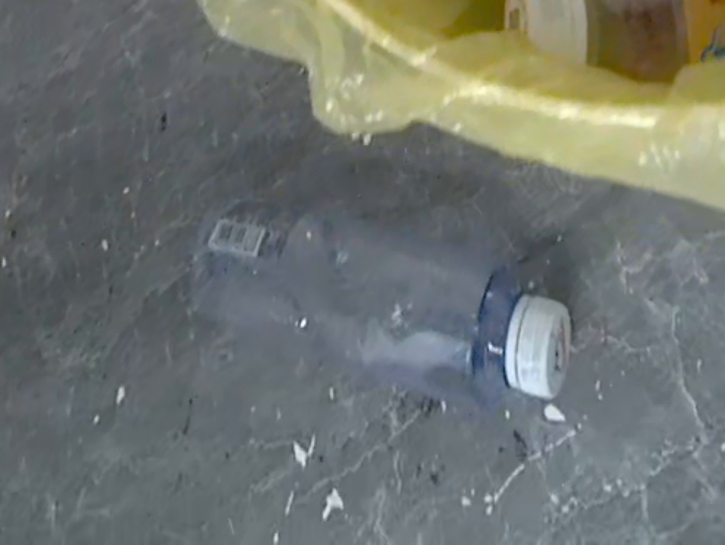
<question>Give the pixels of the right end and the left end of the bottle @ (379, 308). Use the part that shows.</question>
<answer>(568, 360) and (194, 257)</answer>
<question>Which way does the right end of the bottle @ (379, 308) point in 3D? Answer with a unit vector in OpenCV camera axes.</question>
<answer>(0.88, 0.21, -0.43)</answer>
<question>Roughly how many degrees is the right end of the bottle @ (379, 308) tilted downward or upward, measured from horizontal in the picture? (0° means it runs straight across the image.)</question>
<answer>15 degrees down</answer>
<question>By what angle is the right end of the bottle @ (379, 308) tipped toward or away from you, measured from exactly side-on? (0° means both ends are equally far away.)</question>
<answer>25 degrees toward</answer>
